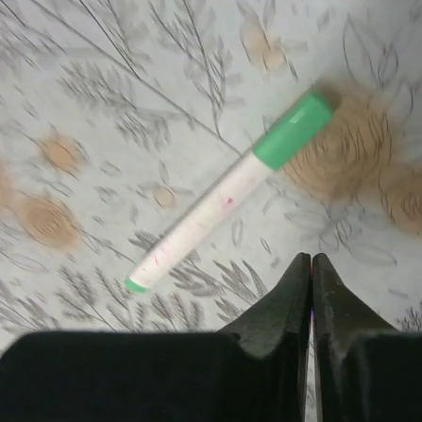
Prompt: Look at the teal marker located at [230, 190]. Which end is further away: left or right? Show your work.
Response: Ends: right [324, 98]; left [131, 289]
Axis, left to right (right, down, forward): x=0.59, y=-0.59, z=-0.55
Result: The left end

